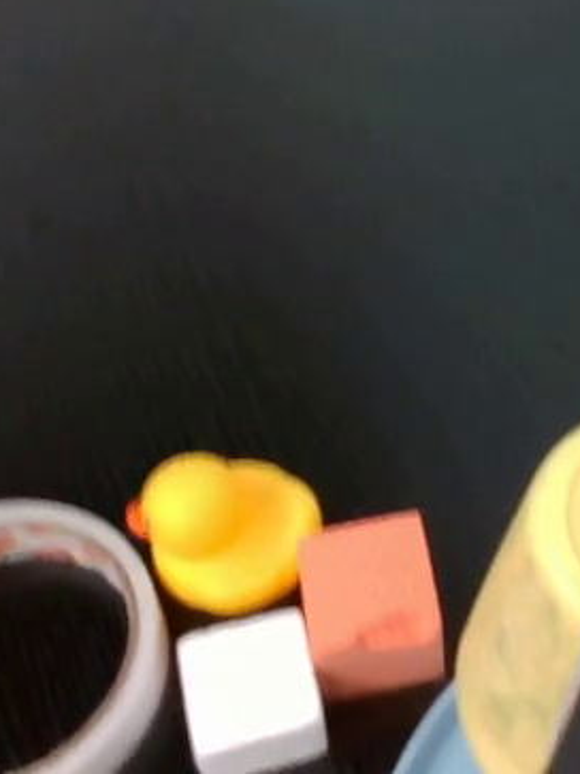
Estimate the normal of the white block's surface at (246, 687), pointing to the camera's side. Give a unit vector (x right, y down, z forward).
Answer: (-0.10, -0.58, -0.81)
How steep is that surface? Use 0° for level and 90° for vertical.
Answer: 1°
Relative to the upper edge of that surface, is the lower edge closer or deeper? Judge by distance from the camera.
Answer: closer
